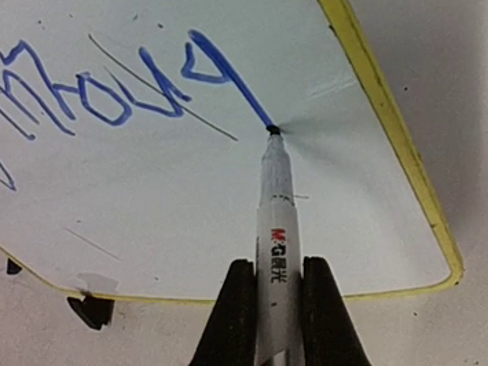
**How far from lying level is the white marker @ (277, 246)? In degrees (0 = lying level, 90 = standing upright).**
30 degrees

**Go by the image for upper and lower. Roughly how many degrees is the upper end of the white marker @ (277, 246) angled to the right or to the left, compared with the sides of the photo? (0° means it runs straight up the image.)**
1 degree left

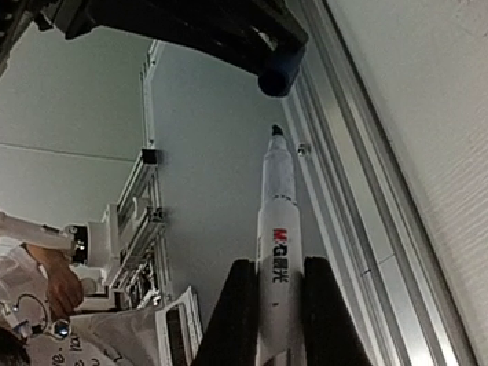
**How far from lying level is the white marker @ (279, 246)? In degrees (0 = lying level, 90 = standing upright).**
21 degrees

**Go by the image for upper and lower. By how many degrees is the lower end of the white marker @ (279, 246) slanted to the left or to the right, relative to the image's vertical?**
0 degrees

